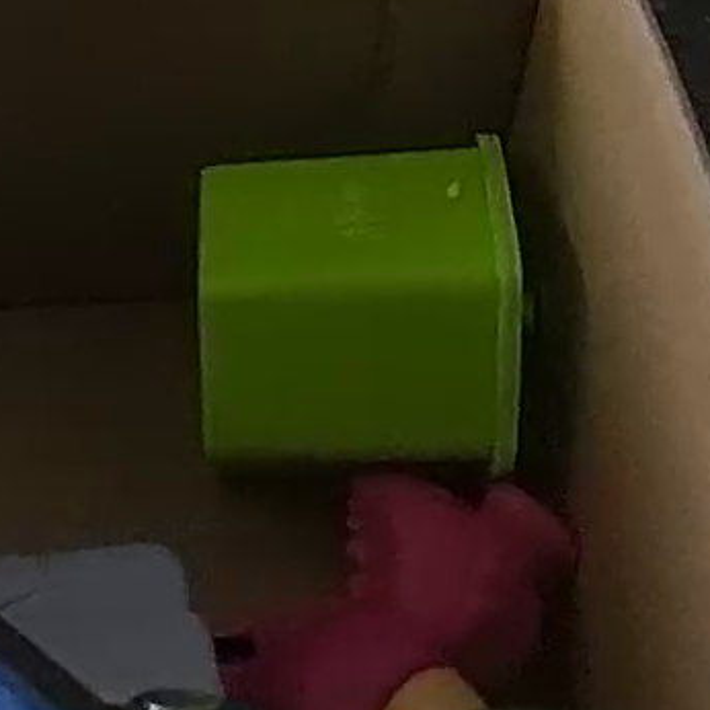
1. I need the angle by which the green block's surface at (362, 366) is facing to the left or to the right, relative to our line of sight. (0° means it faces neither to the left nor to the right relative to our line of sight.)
1° left.
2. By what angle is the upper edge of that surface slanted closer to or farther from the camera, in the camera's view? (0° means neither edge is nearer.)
22° closer.
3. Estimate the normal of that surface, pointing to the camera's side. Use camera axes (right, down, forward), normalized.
x=-0.02, y=0.37, z=-0.93
